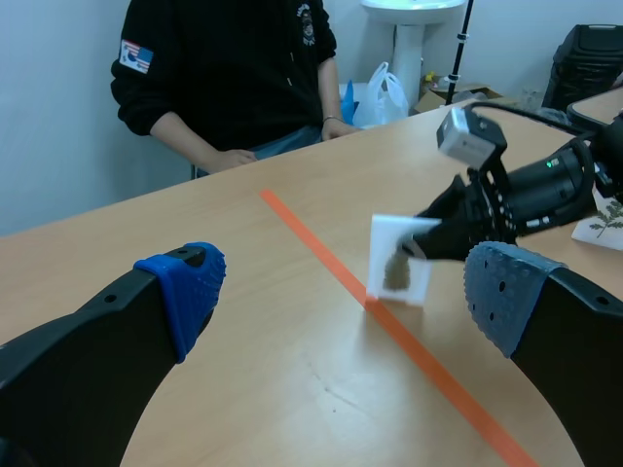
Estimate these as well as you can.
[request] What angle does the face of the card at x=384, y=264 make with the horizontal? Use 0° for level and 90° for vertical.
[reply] 87 degrees
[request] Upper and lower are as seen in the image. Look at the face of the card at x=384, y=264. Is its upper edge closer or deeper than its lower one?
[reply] closer
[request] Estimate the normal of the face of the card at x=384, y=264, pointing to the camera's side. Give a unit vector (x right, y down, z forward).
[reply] x=-0.06, y=0.59, z=-0.80
